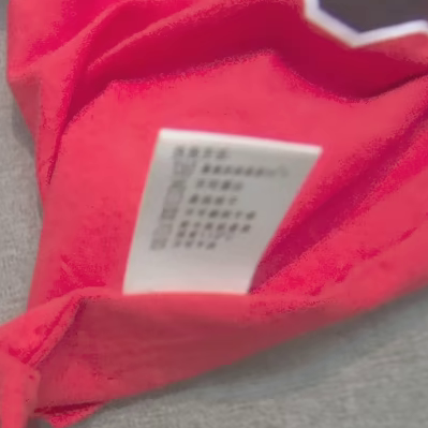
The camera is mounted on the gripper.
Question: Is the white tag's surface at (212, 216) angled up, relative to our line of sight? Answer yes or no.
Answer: No

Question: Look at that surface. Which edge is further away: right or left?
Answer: Right

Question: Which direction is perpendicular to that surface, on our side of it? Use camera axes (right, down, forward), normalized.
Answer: x=0.20, y=0.60, z=-0.78

